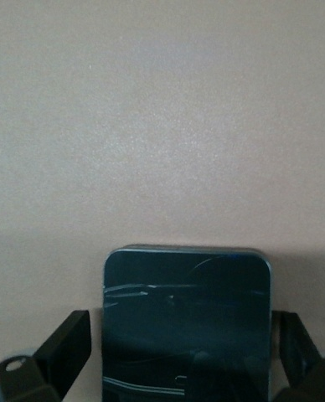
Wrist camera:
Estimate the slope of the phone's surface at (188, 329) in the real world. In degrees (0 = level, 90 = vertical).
1 degree
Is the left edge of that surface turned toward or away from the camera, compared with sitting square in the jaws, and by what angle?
5 degrees away
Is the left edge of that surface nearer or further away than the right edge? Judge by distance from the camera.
further away
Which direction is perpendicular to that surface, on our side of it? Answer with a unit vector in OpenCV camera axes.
x=-0.23, y=-0.04, z=-0.97
